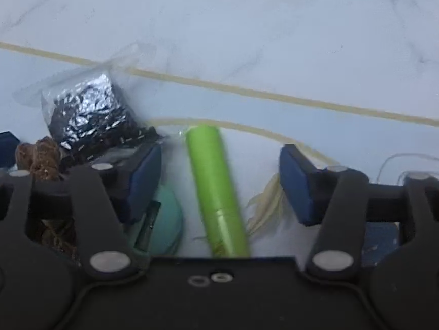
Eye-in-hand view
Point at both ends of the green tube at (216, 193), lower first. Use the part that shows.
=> (233, 260) and (200, 126)
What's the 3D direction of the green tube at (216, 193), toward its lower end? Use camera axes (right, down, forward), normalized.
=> [0.23, 0.93, -0.27]
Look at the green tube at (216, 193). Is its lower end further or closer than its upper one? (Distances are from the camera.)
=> Closer.
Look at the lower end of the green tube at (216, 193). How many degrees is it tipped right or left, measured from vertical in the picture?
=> 14 degrees right.
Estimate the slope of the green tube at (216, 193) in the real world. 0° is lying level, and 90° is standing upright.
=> 1 degree.
